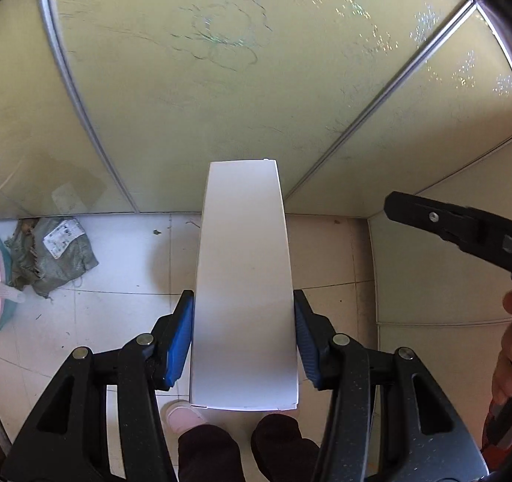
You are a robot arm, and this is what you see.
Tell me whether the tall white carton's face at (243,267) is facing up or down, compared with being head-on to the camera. up
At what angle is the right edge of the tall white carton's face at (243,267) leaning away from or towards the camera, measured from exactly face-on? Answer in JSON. {"direction": "none", "degrees": 0}
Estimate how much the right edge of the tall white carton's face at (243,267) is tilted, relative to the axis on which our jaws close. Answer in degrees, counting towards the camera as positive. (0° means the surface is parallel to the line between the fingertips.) 1
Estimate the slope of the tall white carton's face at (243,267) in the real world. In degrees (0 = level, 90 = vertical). 24 degrees
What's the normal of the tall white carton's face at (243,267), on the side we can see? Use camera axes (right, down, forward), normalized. x=0.05, y=-0.52, z=-0.85
